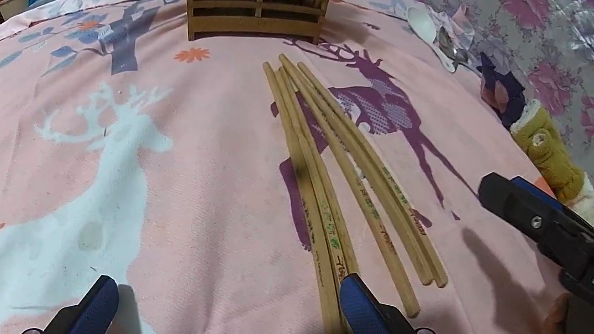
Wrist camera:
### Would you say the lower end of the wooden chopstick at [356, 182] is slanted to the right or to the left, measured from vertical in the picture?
to the right

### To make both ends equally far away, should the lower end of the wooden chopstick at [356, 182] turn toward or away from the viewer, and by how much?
turn it 33° away from the viewer

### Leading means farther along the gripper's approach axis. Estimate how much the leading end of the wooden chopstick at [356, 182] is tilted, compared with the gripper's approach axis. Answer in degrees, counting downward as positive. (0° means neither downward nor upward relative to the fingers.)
-43

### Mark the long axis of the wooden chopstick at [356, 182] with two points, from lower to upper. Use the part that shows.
[411, 318] and [280, 55]

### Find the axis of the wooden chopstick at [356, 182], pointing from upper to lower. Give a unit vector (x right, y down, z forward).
x=0.33, y=0.78, z=-0.54

